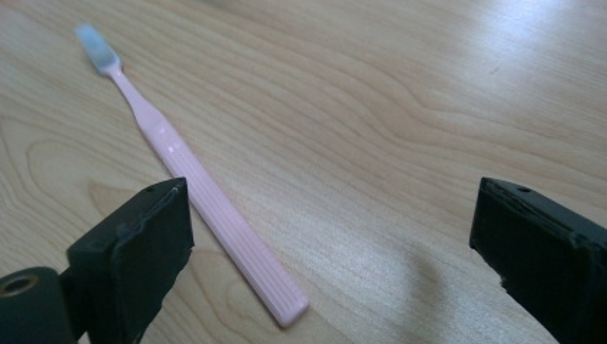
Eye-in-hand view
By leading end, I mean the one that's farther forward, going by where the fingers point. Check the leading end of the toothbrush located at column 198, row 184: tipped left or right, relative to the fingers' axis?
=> left
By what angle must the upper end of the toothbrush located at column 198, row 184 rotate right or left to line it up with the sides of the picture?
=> turn it right by 37°
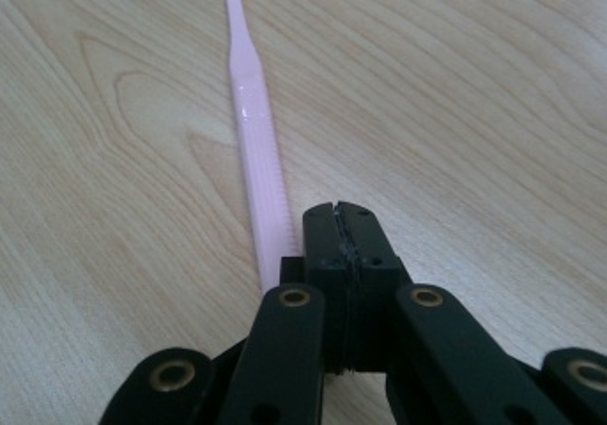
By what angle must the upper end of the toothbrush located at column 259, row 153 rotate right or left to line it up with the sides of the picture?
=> turn it right by 10°
